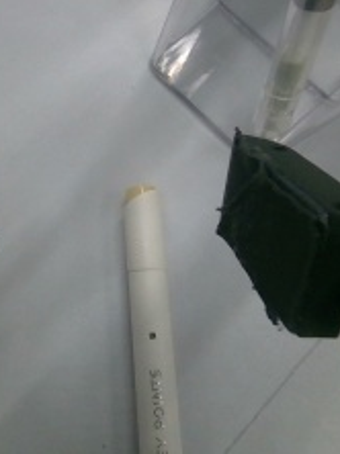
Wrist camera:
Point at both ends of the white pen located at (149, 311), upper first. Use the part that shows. (140, 186) and (159, 453)
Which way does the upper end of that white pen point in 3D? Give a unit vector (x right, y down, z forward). x=-0.08, y=-0.98, z=0.19
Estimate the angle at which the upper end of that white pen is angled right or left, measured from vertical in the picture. left by 4°
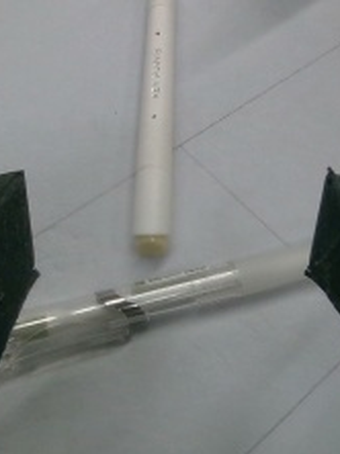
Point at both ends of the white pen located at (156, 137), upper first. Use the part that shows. (164, 0) and (149, 258)
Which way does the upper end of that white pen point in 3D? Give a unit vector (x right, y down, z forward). x=0.03, y=-0.83, z=0.56
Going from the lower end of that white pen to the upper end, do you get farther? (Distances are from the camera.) yes
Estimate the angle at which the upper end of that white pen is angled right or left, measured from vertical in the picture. right by 3°
